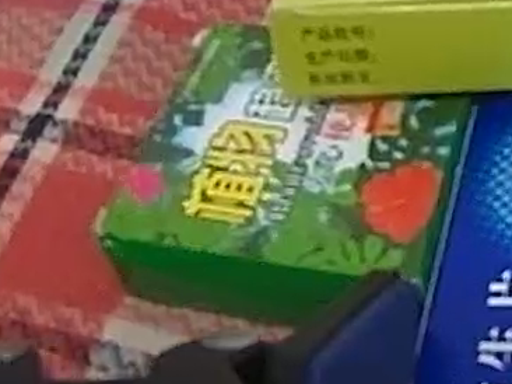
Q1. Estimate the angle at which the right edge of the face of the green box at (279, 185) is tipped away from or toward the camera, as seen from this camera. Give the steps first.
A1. Normal (right, down, forward): x=-0.22, y=-0.65, z=-0.73
Result: toward the camera by 16°

